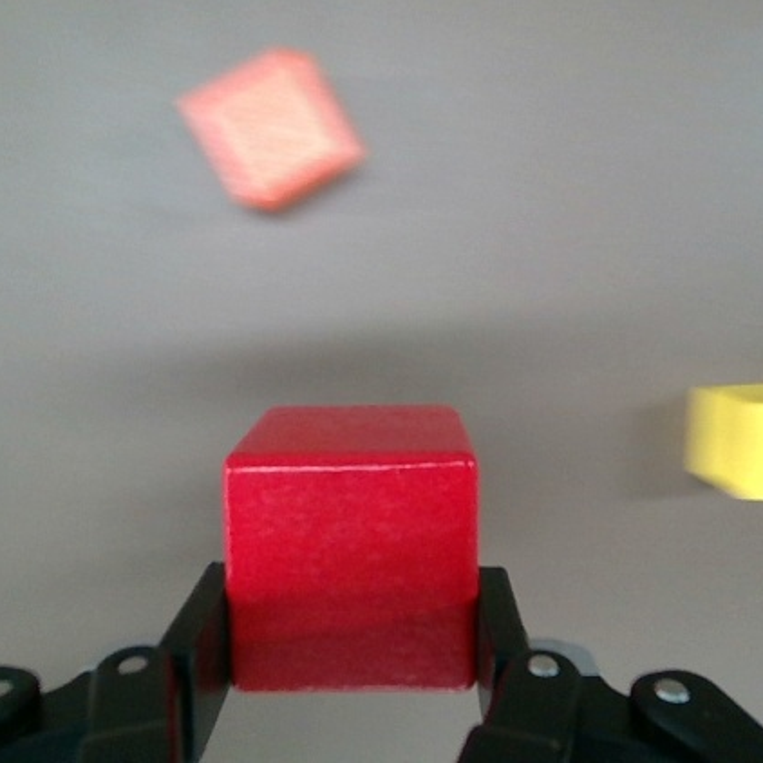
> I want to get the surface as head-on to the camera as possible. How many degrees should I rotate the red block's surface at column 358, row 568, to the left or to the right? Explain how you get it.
Normal (right, down, forward): x=-0.05, y=0.18, z=-0.98
Result: turn it 5 degrees right
